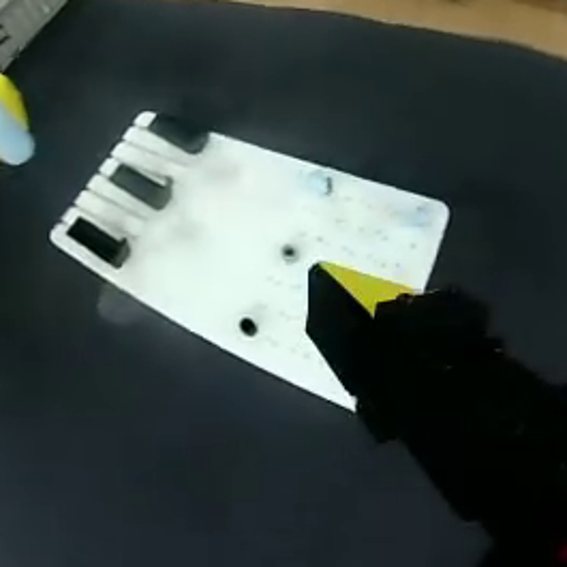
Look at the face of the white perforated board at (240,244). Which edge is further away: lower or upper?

upper

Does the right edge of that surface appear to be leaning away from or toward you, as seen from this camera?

toward

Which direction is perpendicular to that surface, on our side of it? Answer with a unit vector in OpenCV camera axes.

[-0.13, -0.31, -0.94]

